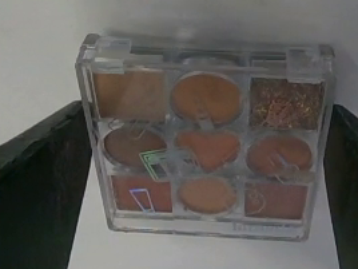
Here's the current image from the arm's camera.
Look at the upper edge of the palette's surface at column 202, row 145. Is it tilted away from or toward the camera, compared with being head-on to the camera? Toward
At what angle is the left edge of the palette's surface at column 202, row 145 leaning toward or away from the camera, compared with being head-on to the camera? Away by 8°
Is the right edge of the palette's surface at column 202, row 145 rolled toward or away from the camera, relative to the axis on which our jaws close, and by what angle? Toward by 4°
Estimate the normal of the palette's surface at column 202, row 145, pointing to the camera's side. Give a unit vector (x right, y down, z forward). [-0.14, 0.65, -0.75]
